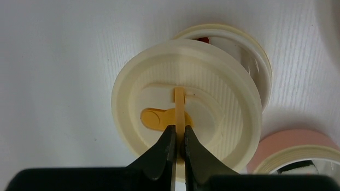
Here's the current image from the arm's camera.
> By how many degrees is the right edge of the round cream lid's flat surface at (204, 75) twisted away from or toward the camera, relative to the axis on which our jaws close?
12° toward
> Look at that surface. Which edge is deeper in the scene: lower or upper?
Lower
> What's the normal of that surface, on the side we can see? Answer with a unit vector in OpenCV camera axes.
[-0.26, 0.42, -0.87]
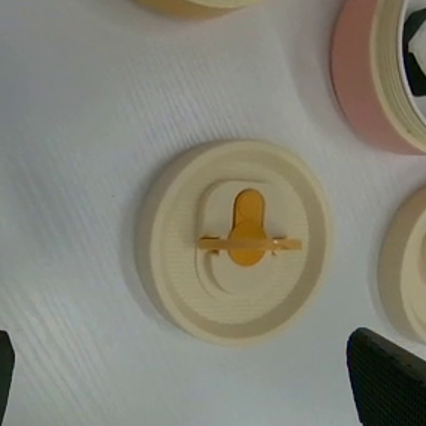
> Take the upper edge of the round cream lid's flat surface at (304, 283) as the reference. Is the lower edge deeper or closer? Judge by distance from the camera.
Deeper
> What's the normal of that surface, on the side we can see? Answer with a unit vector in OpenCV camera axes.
[0.43, 0.10, -0.90]
